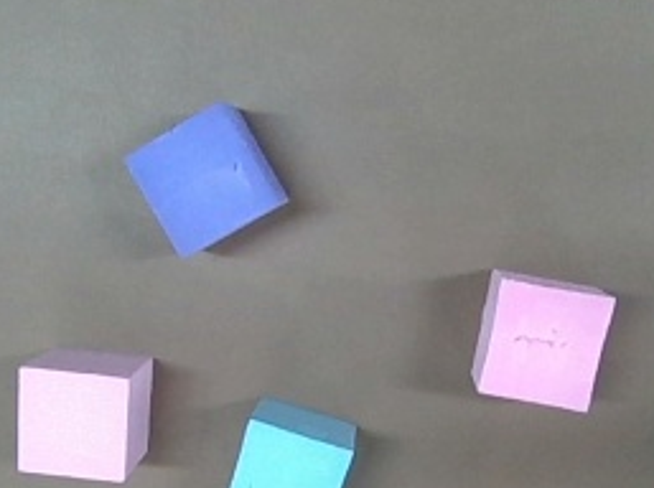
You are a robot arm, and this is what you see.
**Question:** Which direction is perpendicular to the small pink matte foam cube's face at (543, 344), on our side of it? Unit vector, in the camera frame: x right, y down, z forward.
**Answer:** [-0.07, 0.05, -1.00]

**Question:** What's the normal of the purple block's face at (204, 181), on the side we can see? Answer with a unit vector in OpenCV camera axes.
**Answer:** [-0.03, 0.07, -1.00]

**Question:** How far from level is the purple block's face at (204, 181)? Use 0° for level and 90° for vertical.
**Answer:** 2°

